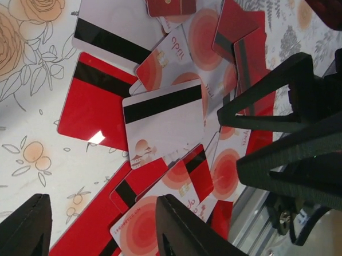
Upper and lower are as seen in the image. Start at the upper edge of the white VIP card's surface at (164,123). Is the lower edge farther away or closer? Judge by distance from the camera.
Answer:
farther away
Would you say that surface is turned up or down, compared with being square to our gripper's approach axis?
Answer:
up
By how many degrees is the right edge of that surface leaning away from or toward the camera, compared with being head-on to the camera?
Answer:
47 deg away
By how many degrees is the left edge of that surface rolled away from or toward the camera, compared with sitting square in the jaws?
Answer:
33 deg toward
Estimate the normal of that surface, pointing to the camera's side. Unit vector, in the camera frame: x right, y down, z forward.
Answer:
[0.74, 0.13, -0.66]
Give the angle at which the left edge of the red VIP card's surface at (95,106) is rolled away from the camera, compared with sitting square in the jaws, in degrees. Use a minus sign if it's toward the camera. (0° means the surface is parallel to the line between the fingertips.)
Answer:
-33
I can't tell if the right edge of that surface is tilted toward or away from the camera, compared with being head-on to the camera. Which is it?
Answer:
away
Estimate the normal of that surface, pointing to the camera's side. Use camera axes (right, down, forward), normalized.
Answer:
[0.73, 0.14, -0.67]
